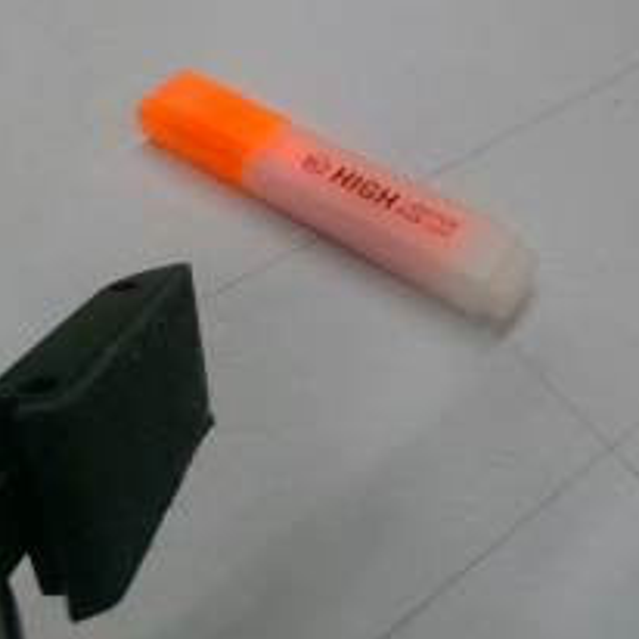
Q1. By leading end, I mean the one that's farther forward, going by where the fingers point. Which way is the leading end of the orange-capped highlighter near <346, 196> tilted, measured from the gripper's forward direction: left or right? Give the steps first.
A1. Ends: left <146, 91>; right <526, 291>
Axis, right to left (right, down, forward): [-0.80, -0.47, 0.37]
Fingers: [0.12, -0.23, 0.97]
Result: left

